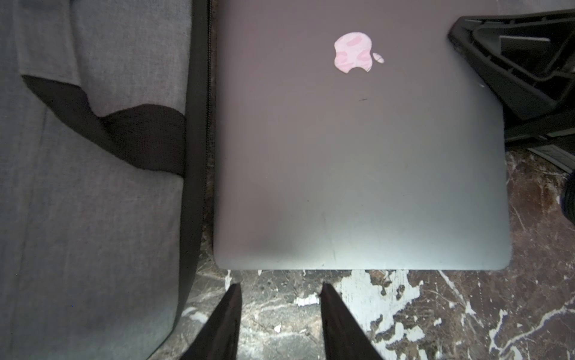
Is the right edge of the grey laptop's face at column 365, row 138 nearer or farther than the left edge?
Farther.
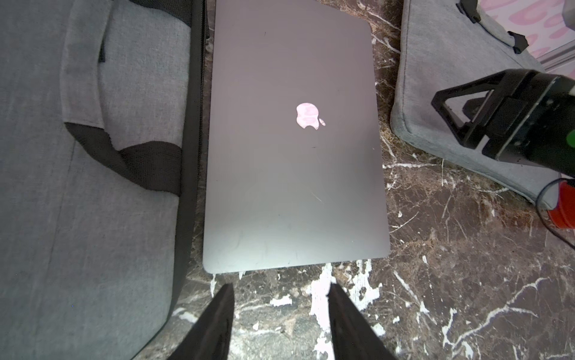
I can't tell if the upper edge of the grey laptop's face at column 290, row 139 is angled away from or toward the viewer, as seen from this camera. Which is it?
Away from the viewer.
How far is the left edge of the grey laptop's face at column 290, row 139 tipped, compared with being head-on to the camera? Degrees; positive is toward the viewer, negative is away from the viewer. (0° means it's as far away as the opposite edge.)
23
